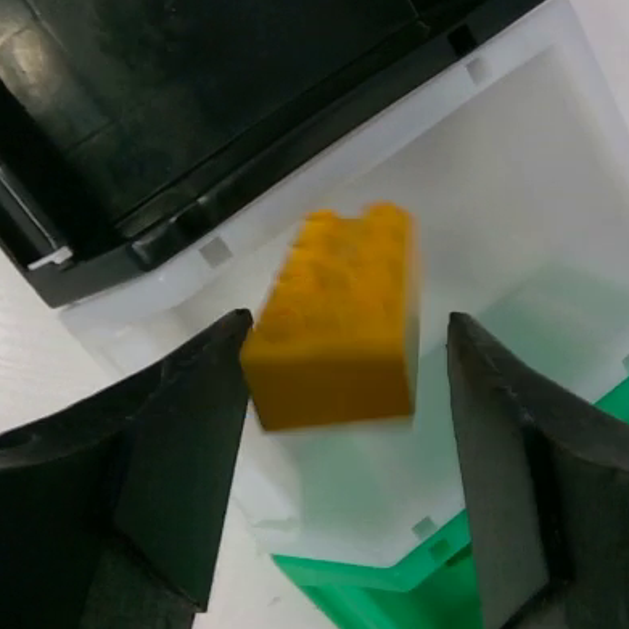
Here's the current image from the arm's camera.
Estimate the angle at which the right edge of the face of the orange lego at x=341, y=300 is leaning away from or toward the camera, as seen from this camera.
Toward by 6°

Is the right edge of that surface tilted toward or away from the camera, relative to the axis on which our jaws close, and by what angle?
Toward by 2°

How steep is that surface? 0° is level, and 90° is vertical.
75°

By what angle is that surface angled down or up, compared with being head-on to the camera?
Up by 58°

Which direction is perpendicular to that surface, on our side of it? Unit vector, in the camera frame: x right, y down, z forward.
x=-0.07, y=-0.84, z=-0.54

